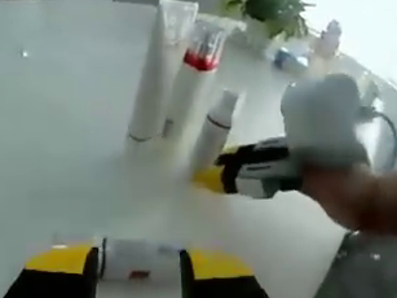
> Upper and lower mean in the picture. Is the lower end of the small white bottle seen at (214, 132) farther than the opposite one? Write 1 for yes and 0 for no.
1
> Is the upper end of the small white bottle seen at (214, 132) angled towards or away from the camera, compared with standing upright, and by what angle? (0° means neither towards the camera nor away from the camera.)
Away by 4°.
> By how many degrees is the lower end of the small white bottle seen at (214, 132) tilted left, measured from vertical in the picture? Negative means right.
25
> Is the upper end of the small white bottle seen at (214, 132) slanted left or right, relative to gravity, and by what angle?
Right by 1°.
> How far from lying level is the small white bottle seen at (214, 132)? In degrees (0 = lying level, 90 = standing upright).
86°.
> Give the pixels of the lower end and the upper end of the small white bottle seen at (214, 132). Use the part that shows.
(194, 173) and (233, 91)
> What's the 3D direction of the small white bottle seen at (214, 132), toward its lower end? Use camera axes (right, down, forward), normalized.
x=-0.37, y=0.78, z=0.51
